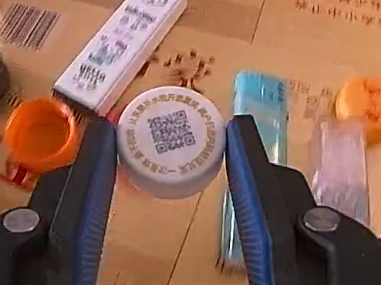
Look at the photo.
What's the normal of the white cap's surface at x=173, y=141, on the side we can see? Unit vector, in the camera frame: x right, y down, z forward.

[0.01, -0.36, -0.93]

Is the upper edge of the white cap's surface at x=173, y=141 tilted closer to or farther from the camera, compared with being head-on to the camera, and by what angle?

farther from the camera by 21 degrees

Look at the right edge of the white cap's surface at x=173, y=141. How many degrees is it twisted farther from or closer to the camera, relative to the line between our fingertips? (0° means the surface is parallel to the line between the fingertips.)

closer to the camera by 1 degree

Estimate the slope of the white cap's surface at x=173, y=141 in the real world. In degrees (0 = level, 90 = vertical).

8 degrees

